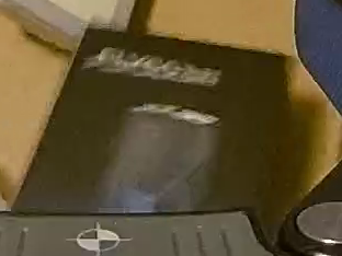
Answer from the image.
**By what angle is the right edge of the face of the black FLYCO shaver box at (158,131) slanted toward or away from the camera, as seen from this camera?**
6 degrees toward

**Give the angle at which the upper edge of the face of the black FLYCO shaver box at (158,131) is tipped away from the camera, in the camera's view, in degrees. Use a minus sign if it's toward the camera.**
24

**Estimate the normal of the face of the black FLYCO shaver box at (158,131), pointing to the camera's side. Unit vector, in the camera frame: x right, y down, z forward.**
x=-0.08, y=-0.40, z=-0.91

